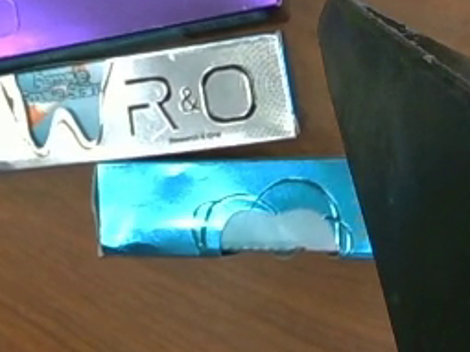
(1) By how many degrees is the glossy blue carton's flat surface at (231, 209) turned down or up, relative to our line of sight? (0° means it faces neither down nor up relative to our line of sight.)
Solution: 8 degrees down.
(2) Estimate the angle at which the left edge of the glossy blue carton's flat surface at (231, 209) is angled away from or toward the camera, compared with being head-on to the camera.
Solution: 7 degrees away from the camera.
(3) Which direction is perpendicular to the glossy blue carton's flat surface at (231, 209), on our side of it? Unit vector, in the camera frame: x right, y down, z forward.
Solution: x=-0.12, y=0.10, z=-0.99
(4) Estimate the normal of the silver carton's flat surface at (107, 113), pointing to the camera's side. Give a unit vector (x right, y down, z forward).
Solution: x=-0.13, y=0.10, z=-0.99
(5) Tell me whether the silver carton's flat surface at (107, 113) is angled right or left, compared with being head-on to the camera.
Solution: Left.
